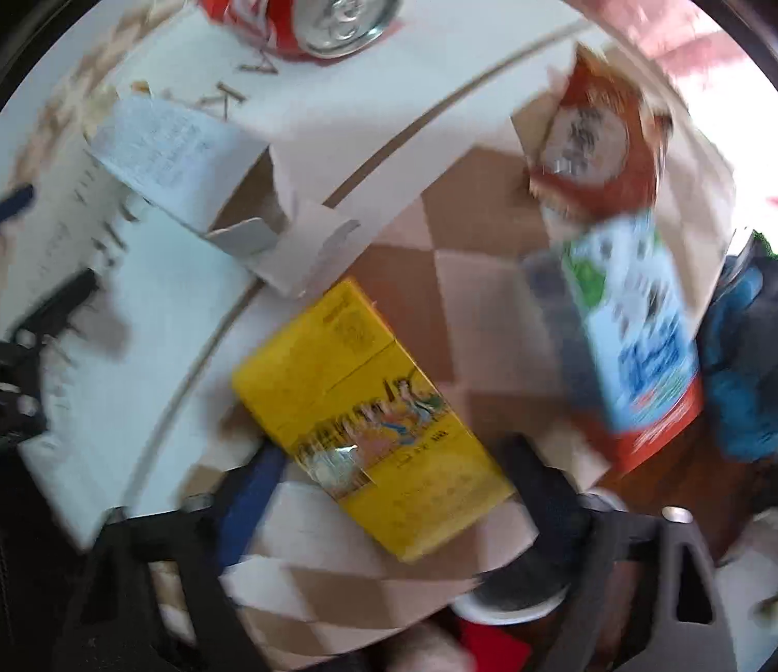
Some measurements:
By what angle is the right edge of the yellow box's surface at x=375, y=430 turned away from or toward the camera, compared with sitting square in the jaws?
0°

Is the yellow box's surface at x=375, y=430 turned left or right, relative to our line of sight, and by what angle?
4° left

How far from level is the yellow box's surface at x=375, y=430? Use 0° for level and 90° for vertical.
1°

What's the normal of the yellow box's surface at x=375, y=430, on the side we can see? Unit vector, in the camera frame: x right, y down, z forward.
[-0.02, 0.07, -1.00]

